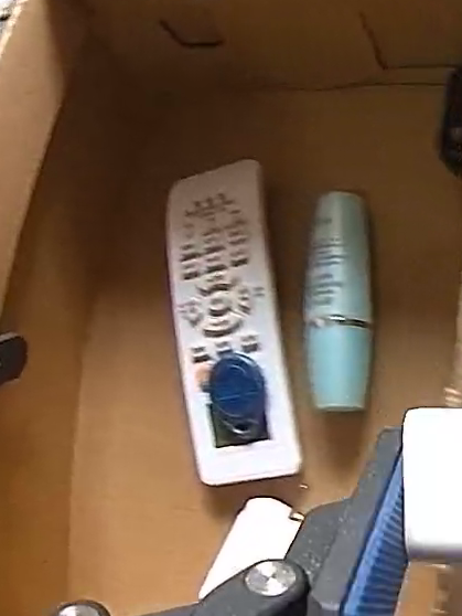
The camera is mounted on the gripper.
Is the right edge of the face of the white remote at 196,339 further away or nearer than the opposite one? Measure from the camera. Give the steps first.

Normal (right, down, forward): x=-0.46, y=-0.14, z=-0.88
Result: nearer

